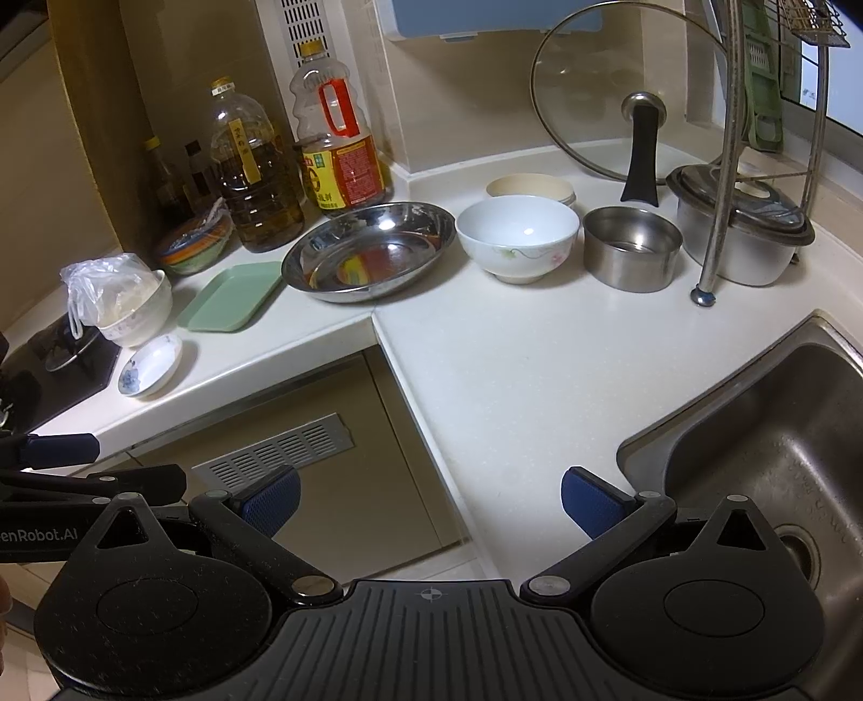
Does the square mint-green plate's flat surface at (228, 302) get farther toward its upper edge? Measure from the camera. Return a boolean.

true

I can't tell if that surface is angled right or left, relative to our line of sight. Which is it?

left

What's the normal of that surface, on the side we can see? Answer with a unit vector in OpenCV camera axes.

(-0.16, -0.71, -0.68)

